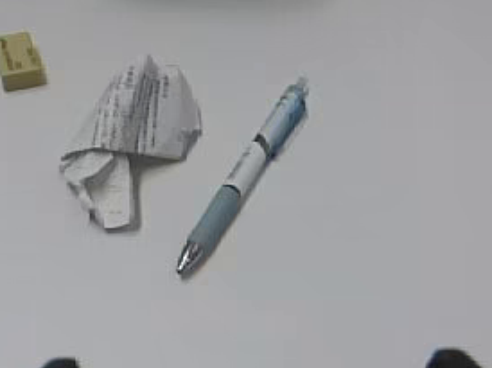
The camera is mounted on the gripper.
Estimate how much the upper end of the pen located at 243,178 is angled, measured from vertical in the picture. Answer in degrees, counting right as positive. 34
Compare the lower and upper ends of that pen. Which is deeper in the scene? the upper end
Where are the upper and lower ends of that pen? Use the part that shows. 309,81 and 179,274
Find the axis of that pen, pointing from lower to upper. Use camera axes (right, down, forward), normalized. [0.44, -0.66, 0.61]
